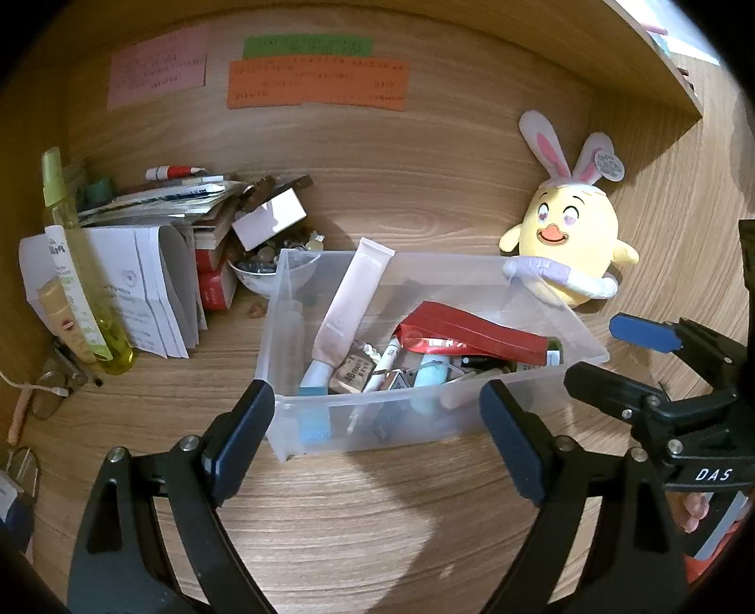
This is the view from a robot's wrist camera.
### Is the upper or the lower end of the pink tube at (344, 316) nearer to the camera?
lower

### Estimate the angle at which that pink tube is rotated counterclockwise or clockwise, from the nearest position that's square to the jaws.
26 degrees clockwise

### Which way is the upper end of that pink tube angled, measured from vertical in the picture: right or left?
right

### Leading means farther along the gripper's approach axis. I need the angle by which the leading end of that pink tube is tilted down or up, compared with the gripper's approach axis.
49 degrees up

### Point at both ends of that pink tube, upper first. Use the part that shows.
(377, 242) and (311, 391)

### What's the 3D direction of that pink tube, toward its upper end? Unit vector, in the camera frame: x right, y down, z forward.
(0.34, -0.85, 0.42)

